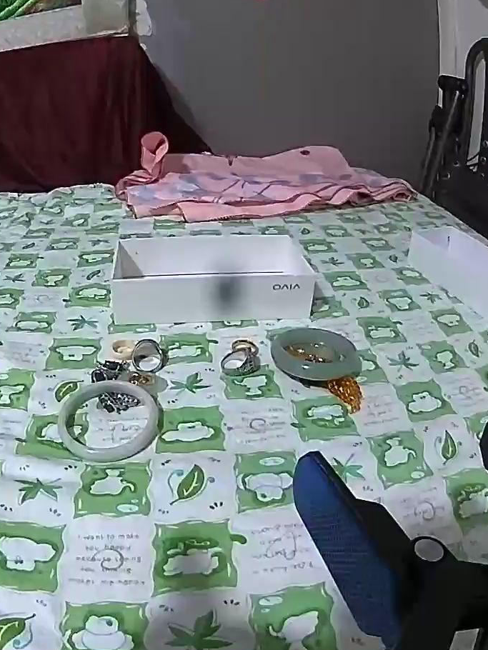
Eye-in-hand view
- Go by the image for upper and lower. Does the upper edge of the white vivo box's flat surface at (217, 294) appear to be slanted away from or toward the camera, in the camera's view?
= toward the camera
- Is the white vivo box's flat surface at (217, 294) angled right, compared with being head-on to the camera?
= yes
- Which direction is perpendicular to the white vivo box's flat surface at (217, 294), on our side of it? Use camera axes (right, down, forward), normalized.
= x=0.18, y=0.54, z=-0.82
